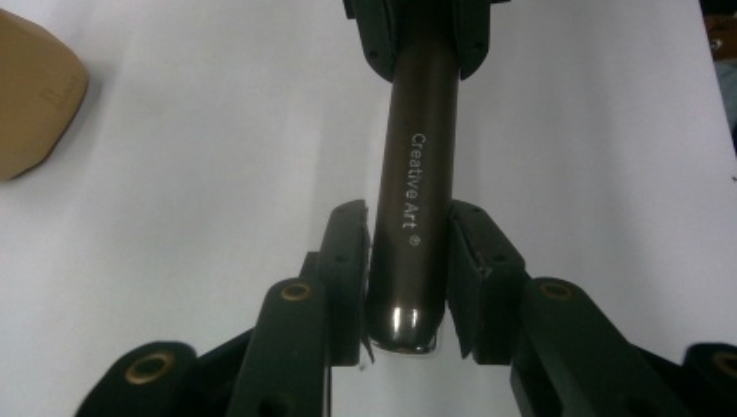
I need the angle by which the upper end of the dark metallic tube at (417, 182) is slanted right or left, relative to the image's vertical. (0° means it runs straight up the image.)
6° right.
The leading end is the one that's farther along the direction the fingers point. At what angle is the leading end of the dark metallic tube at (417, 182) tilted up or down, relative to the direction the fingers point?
63° up.
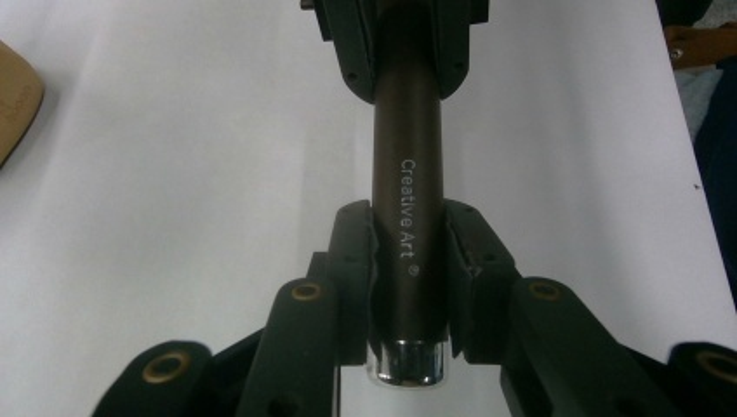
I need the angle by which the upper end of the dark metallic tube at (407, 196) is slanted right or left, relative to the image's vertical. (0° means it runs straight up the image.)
0°.
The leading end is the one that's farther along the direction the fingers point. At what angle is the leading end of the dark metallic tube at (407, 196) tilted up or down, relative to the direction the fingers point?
62° up.
